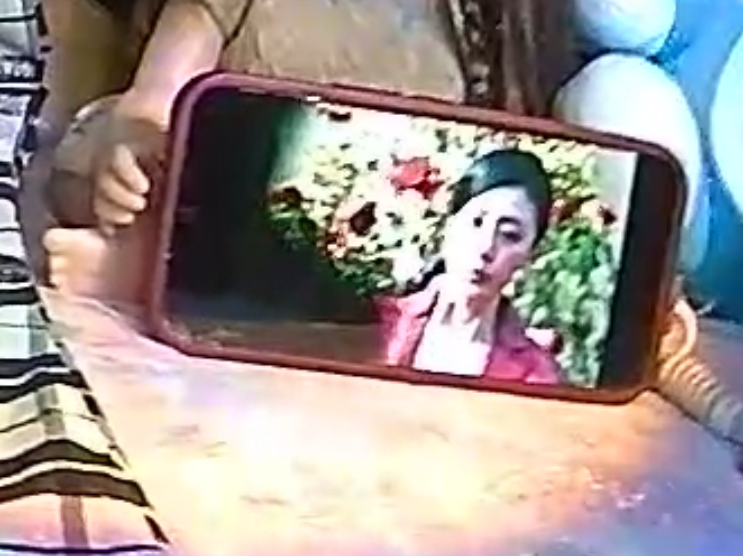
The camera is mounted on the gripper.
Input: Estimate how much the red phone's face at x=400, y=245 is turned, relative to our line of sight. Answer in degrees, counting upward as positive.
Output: -9
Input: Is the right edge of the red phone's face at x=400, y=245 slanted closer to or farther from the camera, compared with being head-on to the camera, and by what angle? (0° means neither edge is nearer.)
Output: Farther from the camera by 19 degrees.
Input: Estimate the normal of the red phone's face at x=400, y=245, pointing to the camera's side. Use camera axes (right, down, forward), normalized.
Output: x=0.31, y=0.17, z=-0.93
